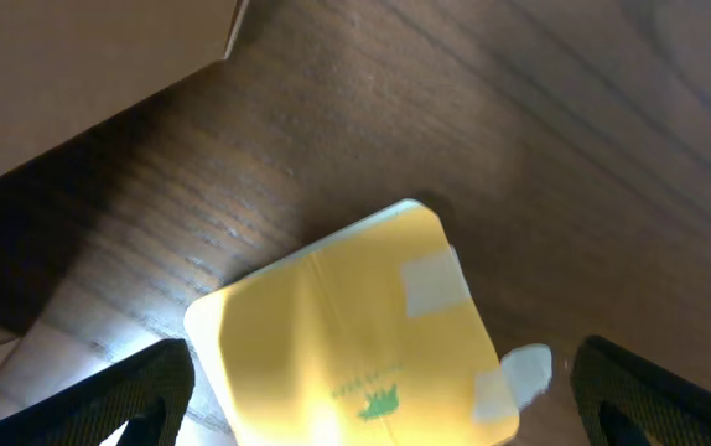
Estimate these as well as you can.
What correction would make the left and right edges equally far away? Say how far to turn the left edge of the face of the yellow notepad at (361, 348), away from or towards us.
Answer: Turn it away from us by 6 deg
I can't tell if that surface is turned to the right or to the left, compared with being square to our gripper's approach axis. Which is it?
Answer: Right
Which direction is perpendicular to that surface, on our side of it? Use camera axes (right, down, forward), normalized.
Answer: x=0.08, y=-0.03, z=-1.00
